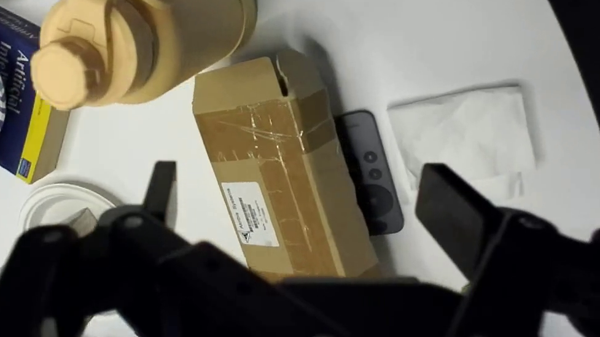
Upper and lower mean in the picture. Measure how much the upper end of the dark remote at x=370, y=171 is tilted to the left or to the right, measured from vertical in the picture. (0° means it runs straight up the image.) left by 17 deg
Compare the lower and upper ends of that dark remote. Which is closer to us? upper
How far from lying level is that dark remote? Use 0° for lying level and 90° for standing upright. 0 deg
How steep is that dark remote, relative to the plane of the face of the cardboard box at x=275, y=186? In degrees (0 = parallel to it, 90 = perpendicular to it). 1 deg
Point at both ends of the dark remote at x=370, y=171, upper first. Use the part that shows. x=351, y=111 and x=389, y=234
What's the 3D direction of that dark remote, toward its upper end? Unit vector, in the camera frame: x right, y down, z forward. [-0.30, -0.89, -0.35]
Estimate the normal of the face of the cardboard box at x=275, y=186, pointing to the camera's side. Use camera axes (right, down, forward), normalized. [-0.47, 0.44, -0.77]
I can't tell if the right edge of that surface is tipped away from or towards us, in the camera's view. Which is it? towards
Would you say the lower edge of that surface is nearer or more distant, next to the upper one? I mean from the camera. more distant
